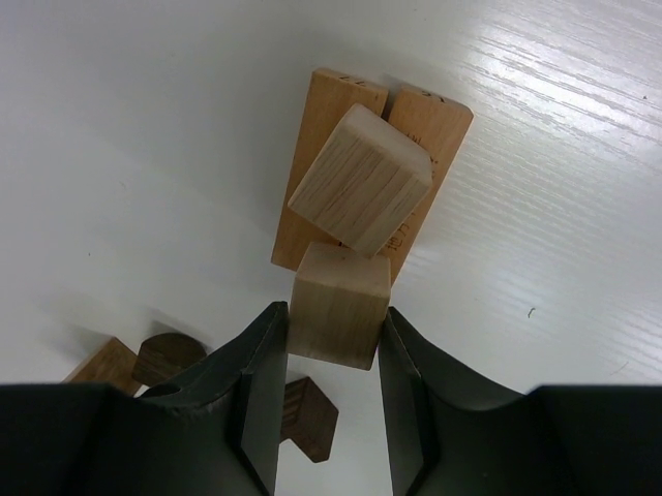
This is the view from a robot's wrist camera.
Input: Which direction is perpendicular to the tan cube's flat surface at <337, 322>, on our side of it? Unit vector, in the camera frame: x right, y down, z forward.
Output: (-0.13, 0.39, -0.91)
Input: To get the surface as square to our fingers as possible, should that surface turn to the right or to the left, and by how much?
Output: turn it right by 8 degrees
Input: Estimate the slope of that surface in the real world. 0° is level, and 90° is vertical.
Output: 7 degrees
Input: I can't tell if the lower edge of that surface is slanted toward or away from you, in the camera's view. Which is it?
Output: away
